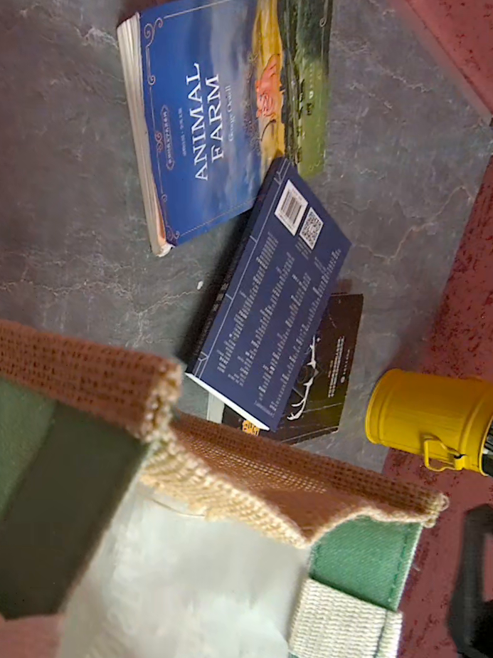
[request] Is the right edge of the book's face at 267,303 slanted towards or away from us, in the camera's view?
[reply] Away from us
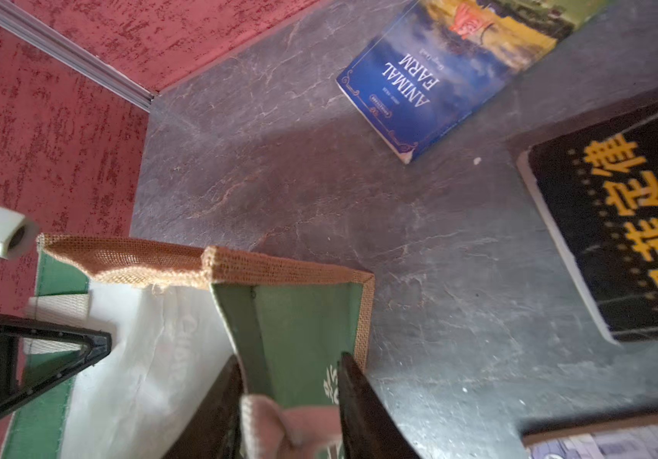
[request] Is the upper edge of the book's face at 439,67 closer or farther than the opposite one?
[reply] Farther
